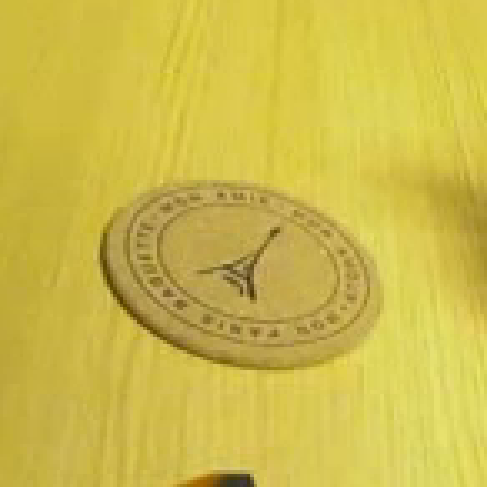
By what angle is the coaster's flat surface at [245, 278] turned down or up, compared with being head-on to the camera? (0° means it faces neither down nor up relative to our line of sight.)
45 degrees up.
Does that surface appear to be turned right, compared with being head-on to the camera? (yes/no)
Yes.
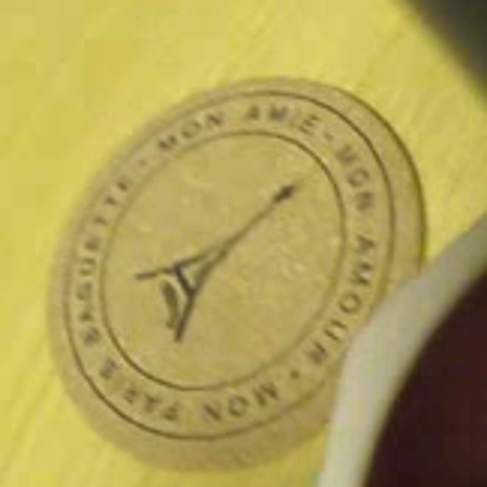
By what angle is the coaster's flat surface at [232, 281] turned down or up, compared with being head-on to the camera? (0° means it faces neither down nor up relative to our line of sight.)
20 degrees up.
